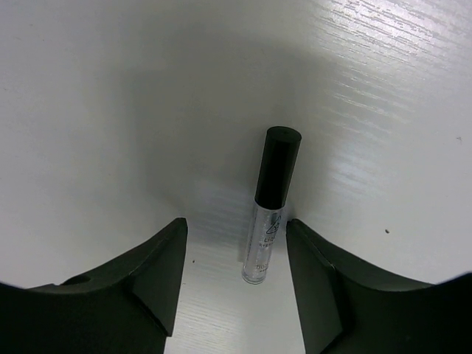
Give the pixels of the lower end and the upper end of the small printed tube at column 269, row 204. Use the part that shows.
column 250, row 283 and column 287, row 127
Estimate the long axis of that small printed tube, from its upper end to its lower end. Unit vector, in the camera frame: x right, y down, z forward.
[-0.10, 0.80, 0.60]
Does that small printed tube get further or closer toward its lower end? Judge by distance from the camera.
Further
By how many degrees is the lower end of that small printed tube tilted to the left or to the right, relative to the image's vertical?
To the left by 13 degrees
